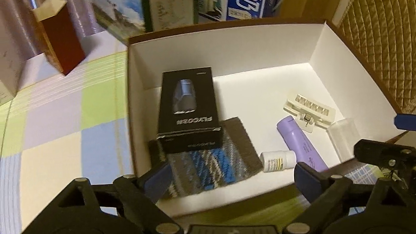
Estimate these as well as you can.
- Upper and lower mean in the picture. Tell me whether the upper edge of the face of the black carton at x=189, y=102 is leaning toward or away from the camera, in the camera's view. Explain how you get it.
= Normal (right, down, forward): (-0.05, -0.65, -0.75)
Result: Away from the camera
